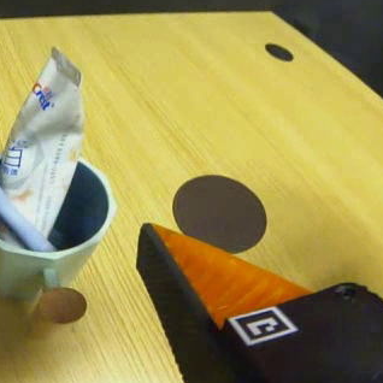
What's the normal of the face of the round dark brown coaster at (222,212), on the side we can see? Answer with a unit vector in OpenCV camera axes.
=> (0.39, -0.51, -0.77)
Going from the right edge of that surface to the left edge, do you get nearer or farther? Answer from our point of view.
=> Nearer
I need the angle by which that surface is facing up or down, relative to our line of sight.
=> 31° up
